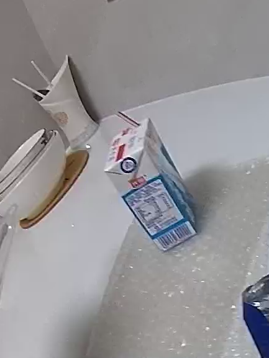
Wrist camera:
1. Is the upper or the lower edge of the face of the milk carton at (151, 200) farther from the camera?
lower
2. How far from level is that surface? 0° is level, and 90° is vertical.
90°
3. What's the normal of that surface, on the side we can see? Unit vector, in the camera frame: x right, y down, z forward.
[-0.02, 0.51, -0.86]
